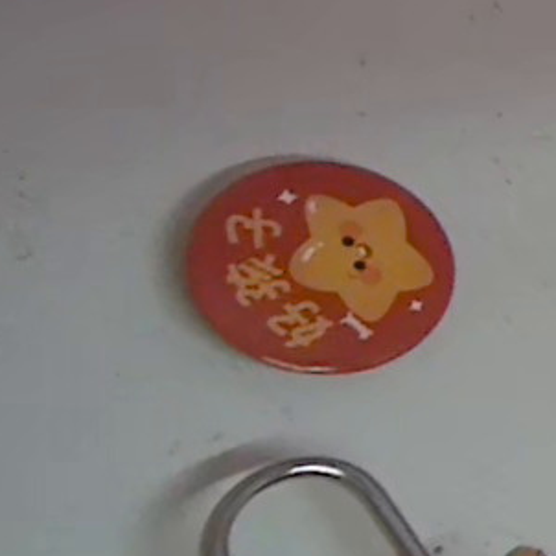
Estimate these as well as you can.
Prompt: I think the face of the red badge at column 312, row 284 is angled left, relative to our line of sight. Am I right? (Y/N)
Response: N

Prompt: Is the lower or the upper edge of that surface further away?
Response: upper

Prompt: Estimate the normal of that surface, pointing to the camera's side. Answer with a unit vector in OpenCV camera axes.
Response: (0.41, -0.42, -0.81)

